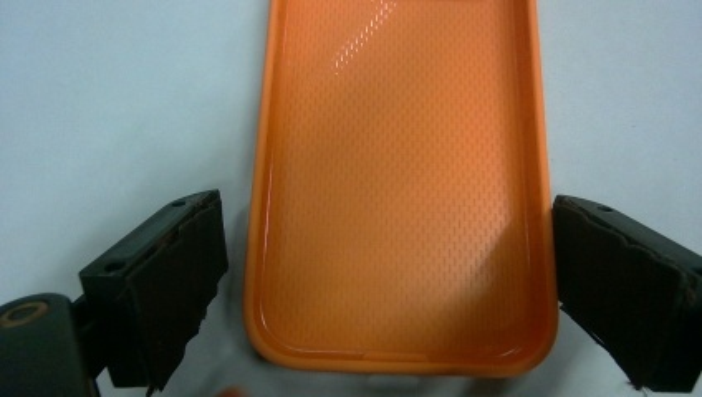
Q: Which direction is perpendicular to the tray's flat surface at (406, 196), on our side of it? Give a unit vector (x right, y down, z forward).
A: [-0.02, -0.22, -0.98]
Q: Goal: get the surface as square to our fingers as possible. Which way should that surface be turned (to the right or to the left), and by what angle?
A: turn it right by 1°
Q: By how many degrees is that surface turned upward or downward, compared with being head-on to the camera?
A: up by 13°
